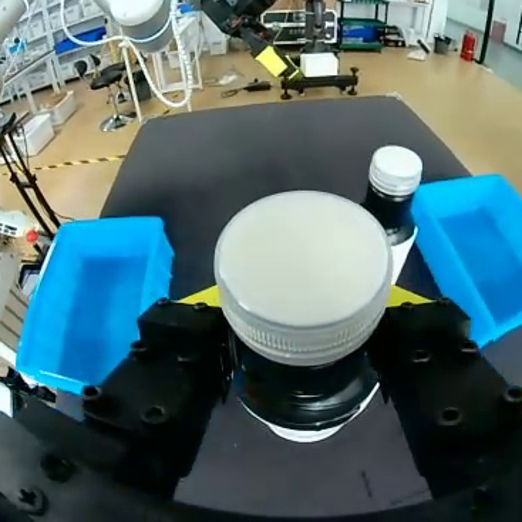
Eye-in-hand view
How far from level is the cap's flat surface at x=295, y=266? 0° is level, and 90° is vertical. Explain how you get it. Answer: Normal (right, down, forward): (-0.11, -0.51, -0.85)
Up: (-0.10, -0.58, -0.81)
Result: 5 degrees
